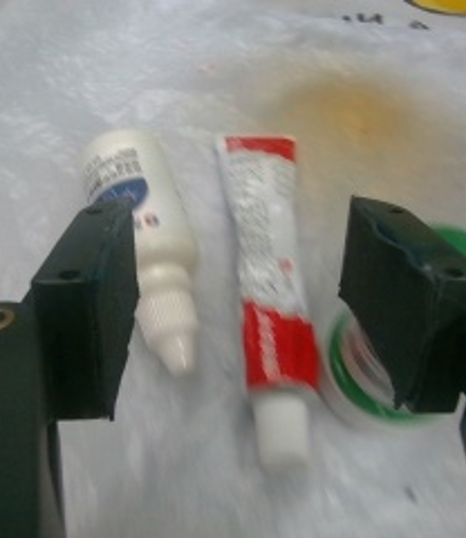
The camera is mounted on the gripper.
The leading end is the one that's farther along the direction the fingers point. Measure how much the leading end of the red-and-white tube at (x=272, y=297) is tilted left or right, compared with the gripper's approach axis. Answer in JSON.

{"direction": "left", "degrees": 2}

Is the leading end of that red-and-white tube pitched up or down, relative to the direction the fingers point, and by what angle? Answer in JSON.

{"direction": "up", "degrees": 37}

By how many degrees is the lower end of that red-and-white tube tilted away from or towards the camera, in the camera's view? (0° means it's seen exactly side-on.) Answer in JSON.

{"direction": "towards", "degrees": 36}

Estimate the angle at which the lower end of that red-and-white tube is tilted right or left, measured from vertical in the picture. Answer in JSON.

{"direction": "right", "degrees": 6}

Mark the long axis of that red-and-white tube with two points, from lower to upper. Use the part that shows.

(x=290, y=468) and (x=253, y=133)

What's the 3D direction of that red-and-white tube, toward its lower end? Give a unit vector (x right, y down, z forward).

[0.05, 0.81, -0.58]

